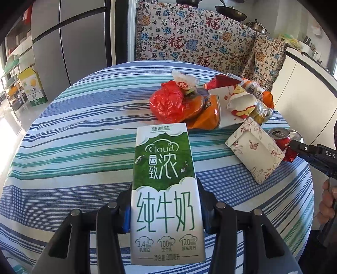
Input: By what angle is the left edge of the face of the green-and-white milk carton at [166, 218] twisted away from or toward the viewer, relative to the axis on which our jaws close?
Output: 4 deg away from the viewer
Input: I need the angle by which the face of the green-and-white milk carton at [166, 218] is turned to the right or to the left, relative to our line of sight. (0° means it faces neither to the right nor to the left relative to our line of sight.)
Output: 3 deg to the left
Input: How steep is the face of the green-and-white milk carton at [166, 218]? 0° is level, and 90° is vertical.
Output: 10 deg
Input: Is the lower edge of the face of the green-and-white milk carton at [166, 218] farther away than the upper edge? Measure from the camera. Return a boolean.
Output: false
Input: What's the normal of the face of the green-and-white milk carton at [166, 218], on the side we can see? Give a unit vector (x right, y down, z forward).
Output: (-0.04, -0.71, -0.71)
